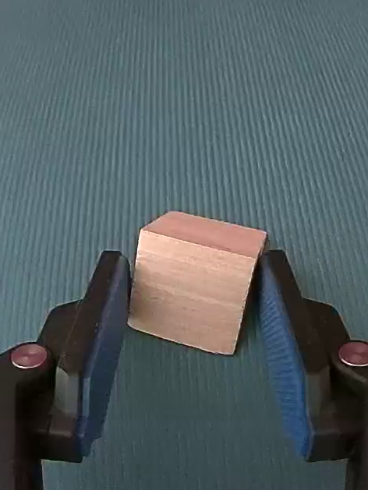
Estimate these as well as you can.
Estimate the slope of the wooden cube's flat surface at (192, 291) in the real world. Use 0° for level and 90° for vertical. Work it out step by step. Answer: Normal (right, down, forward): x=-0.31, y=0.21, z=-0.93
Up: x=-0.06, y=-0.45, z=-0.89
Result: 42°
